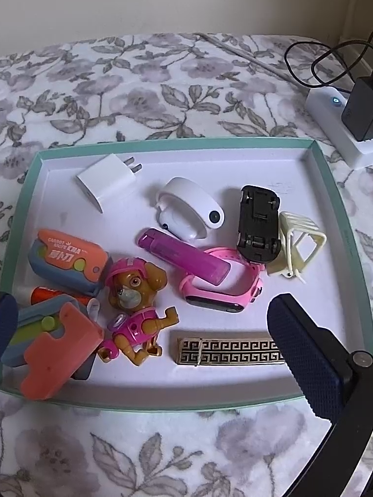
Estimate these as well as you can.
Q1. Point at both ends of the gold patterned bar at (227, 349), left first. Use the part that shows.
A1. (169, 348) and (284, 347)

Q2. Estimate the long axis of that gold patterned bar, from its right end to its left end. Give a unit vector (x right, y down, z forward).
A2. x=-1.00, y=-0.04, z=-0.03

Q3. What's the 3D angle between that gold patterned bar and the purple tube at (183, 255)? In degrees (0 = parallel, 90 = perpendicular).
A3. 41°

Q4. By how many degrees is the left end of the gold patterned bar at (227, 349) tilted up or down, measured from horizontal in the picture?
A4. 1° down

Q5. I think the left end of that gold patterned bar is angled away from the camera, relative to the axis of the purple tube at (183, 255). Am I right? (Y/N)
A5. N

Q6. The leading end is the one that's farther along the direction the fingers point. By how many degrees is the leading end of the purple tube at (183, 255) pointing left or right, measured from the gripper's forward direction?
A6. 42° left

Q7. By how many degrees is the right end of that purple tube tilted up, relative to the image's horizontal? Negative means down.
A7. -27

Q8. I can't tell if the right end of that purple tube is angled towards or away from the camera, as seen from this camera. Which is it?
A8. Towards

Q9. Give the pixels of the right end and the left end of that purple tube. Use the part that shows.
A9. (226, 277) and (139, 233)

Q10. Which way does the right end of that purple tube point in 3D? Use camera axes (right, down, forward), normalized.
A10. x=0.76, y=0.37, z=-0.54

